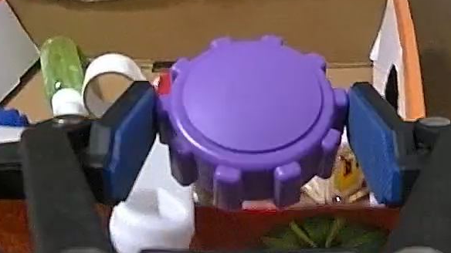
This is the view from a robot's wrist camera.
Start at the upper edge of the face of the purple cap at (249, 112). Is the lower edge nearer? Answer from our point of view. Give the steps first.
Normal (right, down, forward): [0.01, -0.60, -0.80]
Result: yep
